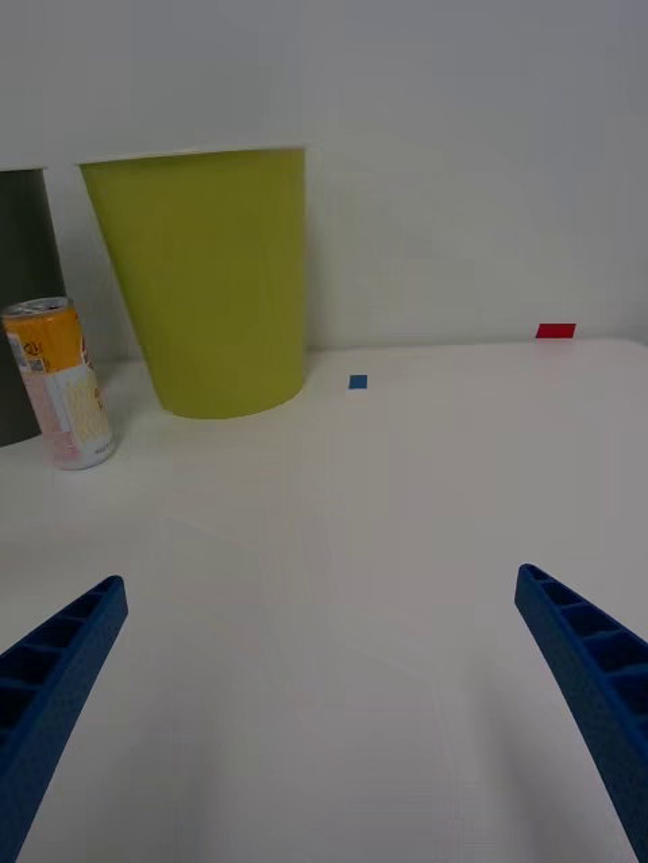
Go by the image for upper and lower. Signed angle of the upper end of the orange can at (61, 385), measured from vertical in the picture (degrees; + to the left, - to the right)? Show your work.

Ends: upper (35, 299); lower (87, 466)
Result: 17

